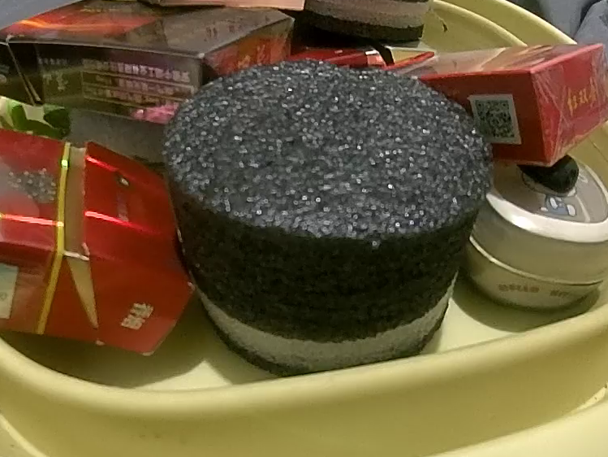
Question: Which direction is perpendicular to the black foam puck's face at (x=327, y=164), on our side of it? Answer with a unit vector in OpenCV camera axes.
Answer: [0.07, -0.68, -0.73]

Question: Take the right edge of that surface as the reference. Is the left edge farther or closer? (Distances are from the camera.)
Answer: Closer.

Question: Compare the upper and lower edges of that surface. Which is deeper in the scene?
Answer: Upper.

